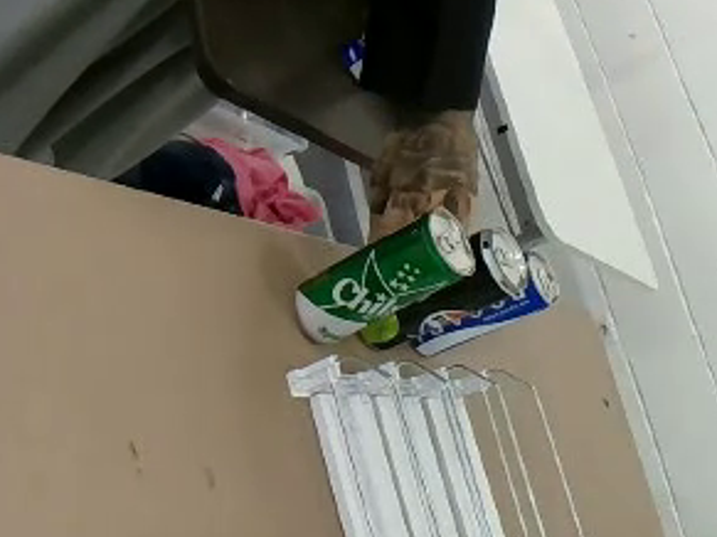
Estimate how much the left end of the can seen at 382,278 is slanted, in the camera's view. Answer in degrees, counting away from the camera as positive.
29

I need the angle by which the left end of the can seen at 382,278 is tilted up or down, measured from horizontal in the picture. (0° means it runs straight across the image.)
Down by 26°

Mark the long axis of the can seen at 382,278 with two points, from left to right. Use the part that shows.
298,319 and 466,239

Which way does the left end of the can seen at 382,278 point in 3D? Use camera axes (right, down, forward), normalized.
x=-0.78, y=0.38, z=0.50

